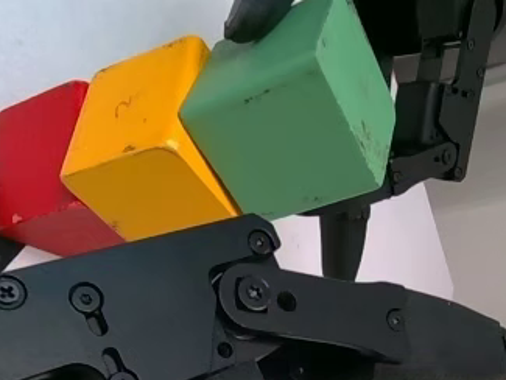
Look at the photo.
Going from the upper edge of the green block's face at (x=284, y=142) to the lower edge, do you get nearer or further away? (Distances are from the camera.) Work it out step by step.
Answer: Normal (right, down, forward): [-0.15, 0.67, -0.72]
Result: further away
